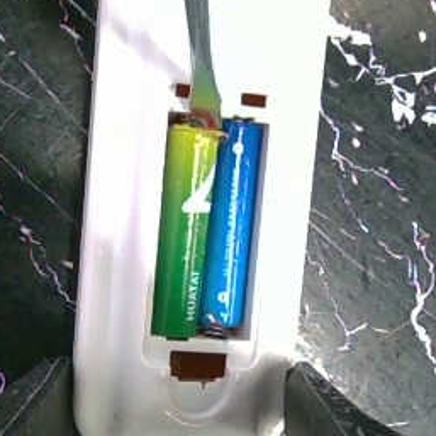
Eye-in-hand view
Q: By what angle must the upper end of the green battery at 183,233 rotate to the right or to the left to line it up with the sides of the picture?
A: turn it to the left by 4°
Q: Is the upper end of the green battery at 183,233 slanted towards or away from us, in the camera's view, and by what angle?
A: towards us by 1°
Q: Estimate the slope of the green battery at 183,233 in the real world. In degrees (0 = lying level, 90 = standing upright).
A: 2°
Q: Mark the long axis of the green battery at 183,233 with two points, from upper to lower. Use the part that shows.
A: 191,125 and 176,338
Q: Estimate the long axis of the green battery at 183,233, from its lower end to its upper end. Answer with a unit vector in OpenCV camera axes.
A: (0.07, -1.00, 0.00)
